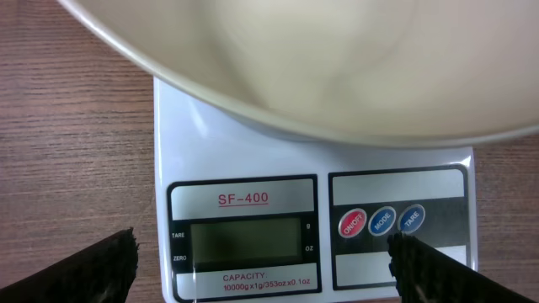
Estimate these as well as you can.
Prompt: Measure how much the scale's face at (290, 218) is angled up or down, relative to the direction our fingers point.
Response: 26 degrees up

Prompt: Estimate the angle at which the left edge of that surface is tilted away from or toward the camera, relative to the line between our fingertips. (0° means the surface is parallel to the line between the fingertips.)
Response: 4 degrees toward

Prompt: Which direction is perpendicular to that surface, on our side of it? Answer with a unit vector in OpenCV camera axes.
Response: x=0.06, y=-0.01, z=-1.00

